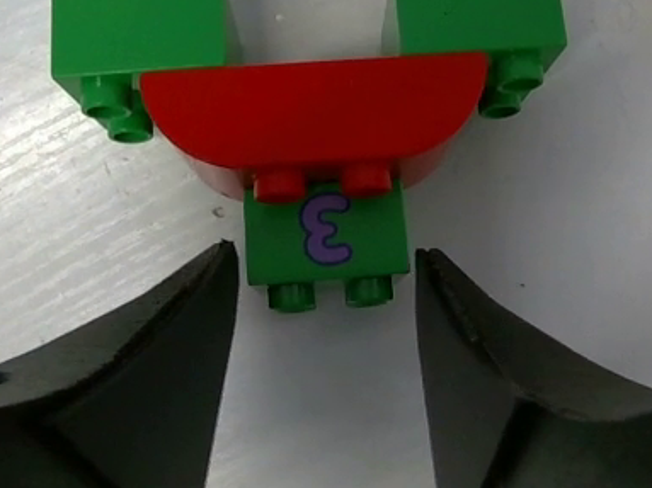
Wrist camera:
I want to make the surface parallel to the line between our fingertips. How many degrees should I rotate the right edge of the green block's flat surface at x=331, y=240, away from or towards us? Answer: turn it towards us by 2 degrees
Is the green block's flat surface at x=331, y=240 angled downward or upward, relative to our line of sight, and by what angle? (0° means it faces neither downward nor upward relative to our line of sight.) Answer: upward by 2 degrees
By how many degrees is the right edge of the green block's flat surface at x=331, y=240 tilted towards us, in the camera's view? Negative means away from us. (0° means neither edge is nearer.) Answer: 0
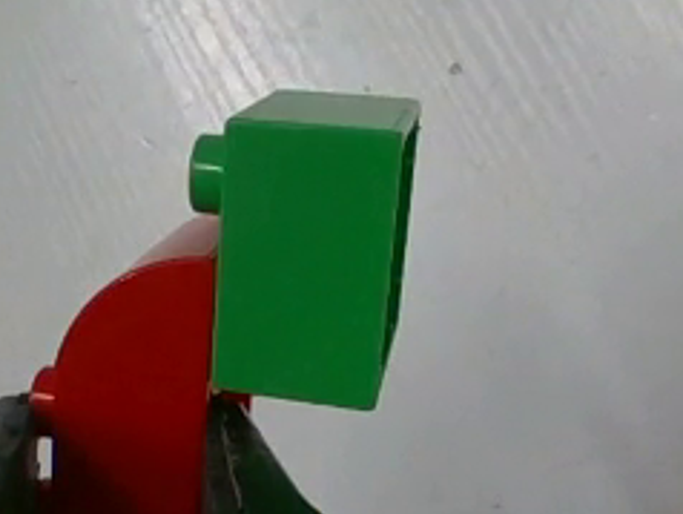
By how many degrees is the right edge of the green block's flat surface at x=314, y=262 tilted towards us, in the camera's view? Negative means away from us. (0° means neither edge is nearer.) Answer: 6
